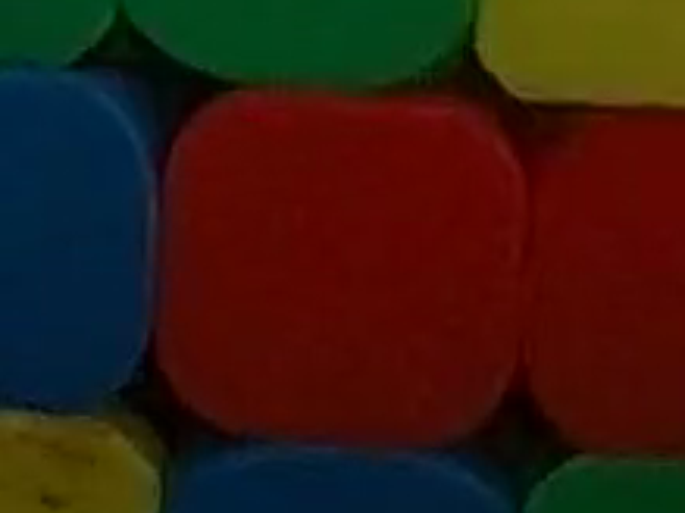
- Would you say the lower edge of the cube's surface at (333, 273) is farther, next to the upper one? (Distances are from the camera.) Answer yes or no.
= yes
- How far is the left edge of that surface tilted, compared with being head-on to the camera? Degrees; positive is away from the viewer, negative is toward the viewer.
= 4
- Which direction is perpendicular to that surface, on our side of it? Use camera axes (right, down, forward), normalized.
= [-0.06, 0.22, -0.97]
